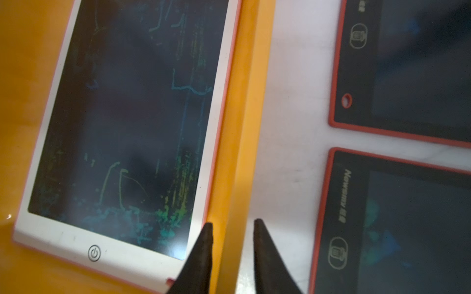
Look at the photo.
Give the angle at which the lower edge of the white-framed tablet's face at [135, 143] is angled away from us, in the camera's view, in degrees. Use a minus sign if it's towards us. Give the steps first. Normal (right, down, forward): [-0.09, -0.06, -0.99]
Result: -6
